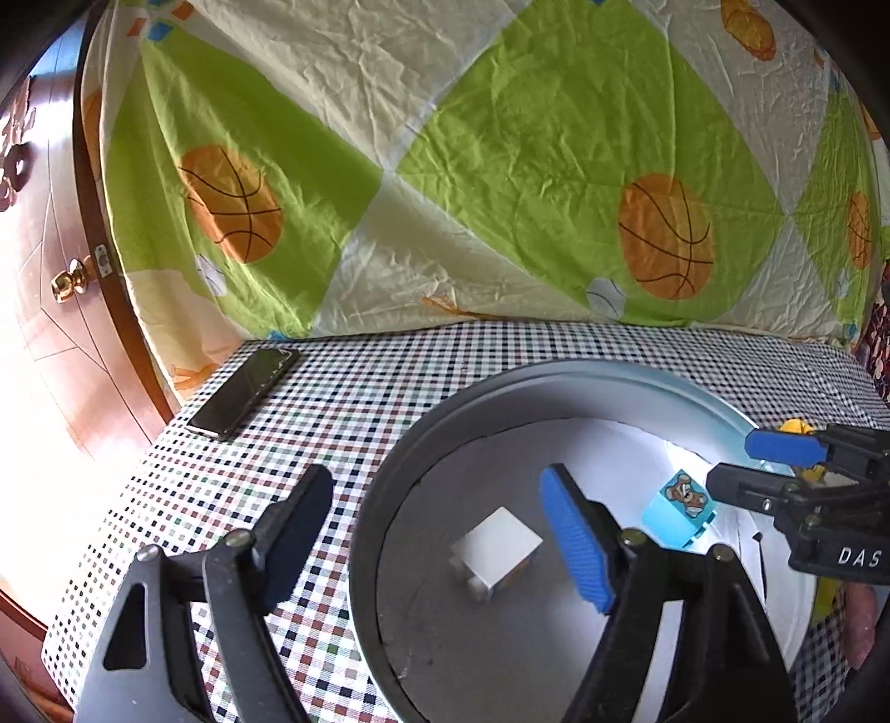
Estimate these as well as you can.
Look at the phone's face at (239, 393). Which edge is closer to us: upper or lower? the lower edge
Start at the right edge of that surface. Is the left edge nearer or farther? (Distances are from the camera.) farther
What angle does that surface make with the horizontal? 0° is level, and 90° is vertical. 1 degree
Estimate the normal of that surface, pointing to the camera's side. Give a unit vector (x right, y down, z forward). x=-0.08, y=-0.83, z=-0.55
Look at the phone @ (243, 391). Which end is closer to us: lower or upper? the lower end
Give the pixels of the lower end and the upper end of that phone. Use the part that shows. (198, 441) and (291, 343)
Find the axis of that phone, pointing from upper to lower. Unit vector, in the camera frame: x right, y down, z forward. x=-0.24, y=0.55, z=-0.80
